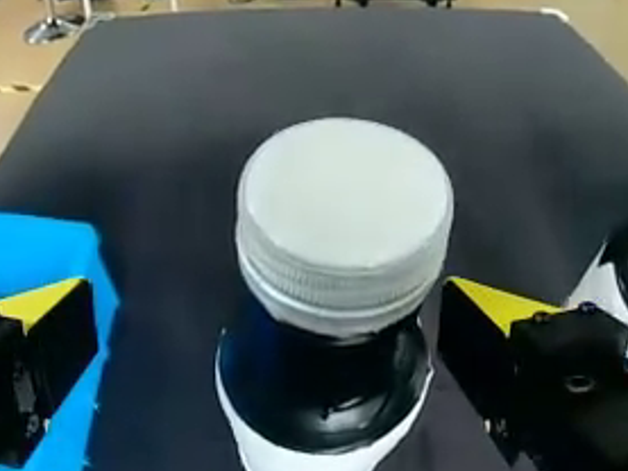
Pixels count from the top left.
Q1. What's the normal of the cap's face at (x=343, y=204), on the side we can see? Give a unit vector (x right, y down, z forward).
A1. x=0.00, y=-0.58, z=-0.82

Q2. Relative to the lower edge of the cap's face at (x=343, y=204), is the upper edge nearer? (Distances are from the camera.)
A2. no

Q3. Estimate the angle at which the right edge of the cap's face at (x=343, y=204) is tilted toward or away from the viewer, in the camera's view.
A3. 3 degrees away

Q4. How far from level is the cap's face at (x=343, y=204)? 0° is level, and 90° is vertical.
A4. 5 degrees

